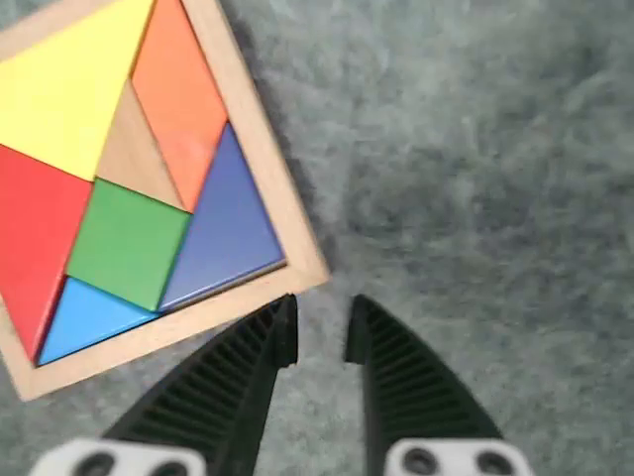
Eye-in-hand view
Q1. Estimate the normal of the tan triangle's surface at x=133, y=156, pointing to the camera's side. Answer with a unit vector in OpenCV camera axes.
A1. [-0.12, 0.07, -0.99]

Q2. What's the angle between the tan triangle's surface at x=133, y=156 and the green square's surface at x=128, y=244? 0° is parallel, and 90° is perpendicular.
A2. 0 degrees

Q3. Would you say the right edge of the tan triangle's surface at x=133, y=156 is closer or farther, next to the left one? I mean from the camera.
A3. closer

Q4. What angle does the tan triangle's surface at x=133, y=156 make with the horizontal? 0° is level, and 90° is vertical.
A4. 2 degrees

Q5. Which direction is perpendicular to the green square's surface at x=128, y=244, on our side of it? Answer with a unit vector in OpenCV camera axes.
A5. [-0.13, 0.07, -0.99]

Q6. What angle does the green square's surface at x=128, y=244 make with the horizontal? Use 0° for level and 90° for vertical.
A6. 2 degrees

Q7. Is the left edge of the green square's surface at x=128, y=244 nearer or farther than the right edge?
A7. farther

